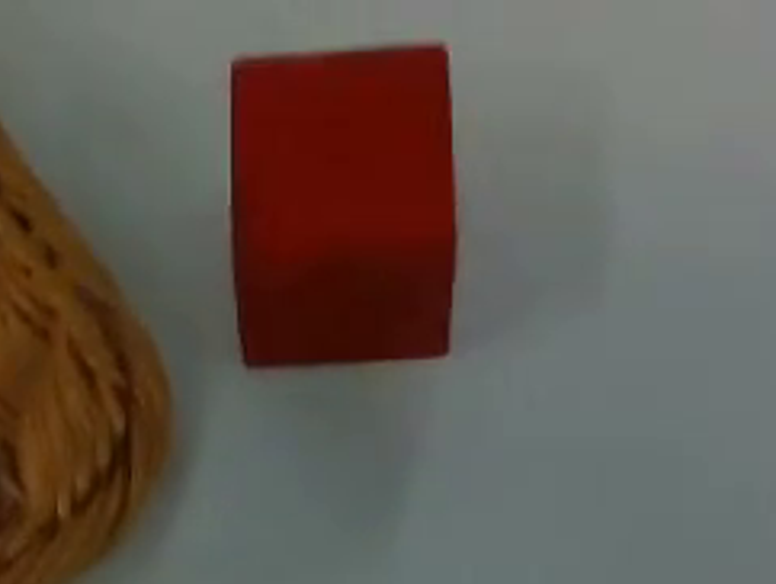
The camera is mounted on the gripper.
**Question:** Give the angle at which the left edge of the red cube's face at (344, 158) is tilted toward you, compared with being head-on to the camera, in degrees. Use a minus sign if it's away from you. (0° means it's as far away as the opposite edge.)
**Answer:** -2

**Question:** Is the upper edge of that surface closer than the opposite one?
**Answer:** No.

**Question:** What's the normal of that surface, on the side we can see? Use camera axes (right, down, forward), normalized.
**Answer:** (0.00, -0.51, -0.86)

